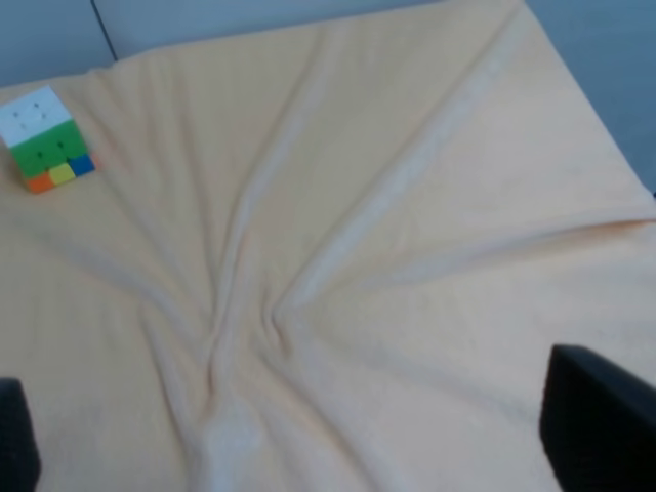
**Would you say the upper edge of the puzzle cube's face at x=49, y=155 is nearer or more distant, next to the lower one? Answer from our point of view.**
Nearer.

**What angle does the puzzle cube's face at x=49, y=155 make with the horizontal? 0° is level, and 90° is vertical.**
85°.

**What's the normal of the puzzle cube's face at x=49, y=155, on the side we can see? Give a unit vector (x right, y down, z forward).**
(0.52, 0.60, -0.61)

